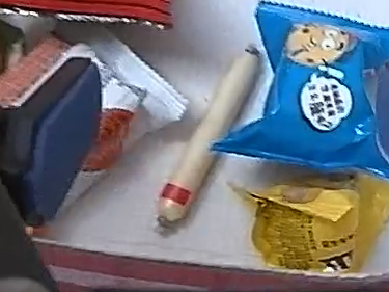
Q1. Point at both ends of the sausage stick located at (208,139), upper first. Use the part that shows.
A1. (254,49) and (160,228)

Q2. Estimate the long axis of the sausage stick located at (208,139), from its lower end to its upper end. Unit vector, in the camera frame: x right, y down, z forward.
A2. (0.44, -0.84, 0.32)

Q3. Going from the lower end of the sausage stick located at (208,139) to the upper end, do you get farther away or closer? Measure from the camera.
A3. farther away

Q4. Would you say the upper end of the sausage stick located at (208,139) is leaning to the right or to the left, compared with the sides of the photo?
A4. right

